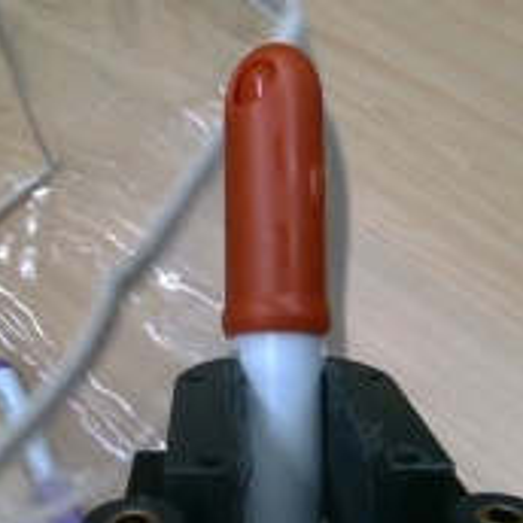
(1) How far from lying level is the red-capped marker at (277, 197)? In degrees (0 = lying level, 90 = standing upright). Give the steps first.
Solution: Ends: upper (274, 43); lower (279, 337)
Axis, lower to upper (right, down, forward): (-0.02, -0.98, 0.21)
Up: (-0.03, -0.58, -0.82)
Result: 23°
